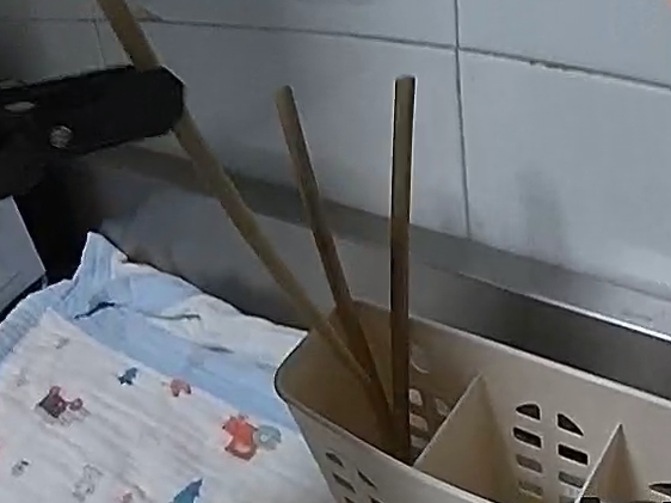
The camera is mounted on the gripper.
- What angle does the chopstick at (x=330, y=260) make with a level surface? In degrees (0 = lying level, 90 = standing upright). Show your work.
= Ends: upper (x=280, y=87); lower (x=390, y=430)
Axis, lower to upper (right, down, forward): (-0.31, -0.93, -0.22)
Up: (-0.20, -0.79, -0.58)
Result: 67 degrees.
